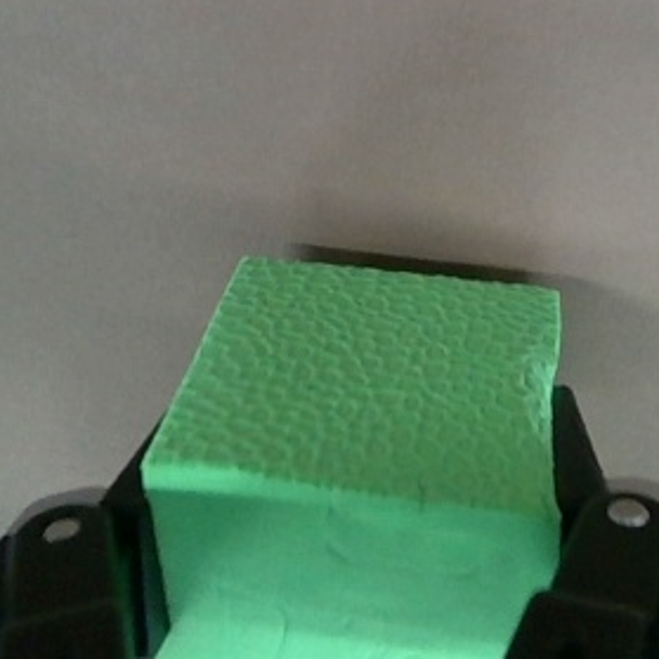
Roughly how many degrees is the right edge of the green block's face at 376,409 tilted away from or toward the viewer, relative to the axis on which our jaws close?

6 degrees away from the viewer

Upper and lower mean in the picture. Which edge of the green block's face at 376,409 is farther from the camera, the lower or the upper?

The upper edge

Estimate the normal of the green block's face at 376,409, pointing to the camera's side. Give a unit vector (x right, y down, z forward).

x=0.04, y=-0.81, z=-0.58

